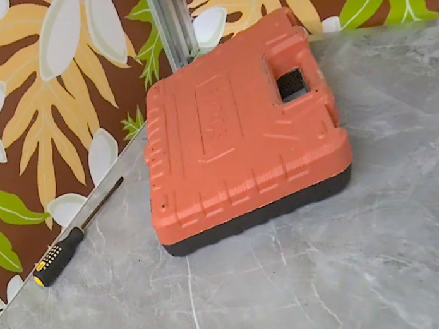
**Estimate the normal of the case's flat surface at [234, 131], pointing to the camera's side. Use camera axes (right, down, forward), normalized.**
(-0.33, -0.74, -0.59)

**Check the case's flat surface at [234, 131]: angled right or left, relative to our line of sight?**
left

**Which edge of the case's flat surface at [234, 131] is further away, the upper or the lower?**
upper

